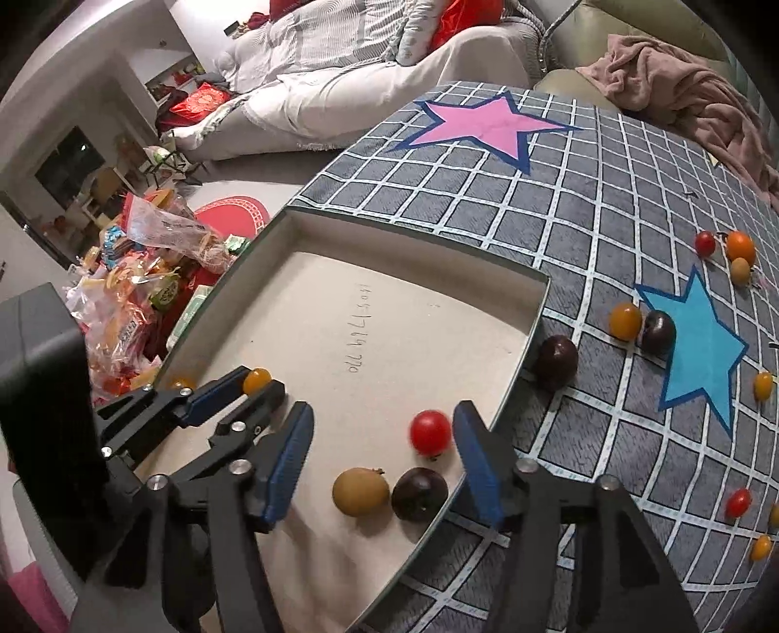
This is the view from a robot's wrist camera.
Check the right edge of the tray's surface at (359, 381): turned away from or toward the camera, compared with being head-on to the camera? Toward.
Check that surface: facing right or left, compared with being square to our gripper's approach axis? Left.
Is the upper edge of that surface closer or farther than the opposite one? Farther.
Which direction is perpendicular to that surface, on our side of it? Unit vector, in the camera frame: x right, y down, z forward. x=-0.24, y=-0.49, z=-0.84
